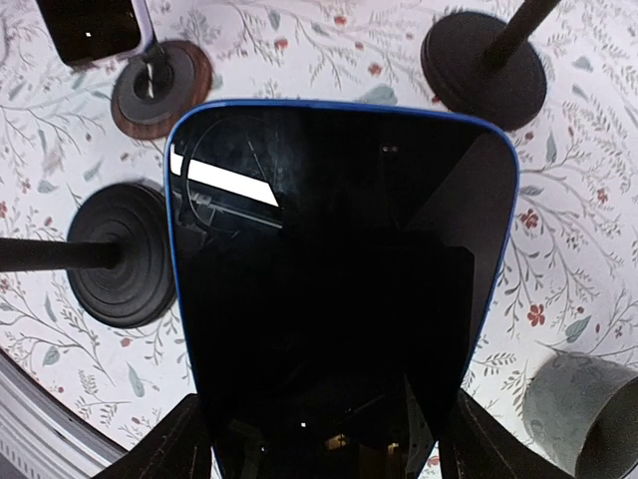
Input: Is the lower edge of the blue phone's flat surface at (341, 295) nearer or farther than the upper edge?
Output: Farther
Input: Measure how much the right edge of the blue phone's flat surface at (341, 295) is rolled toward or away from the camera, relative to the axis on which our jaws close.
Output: 0°
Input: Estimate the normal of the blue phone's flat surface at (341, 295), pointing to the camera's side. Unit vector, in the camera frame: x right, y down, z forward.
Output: (0.00, 0.30, -0.95)
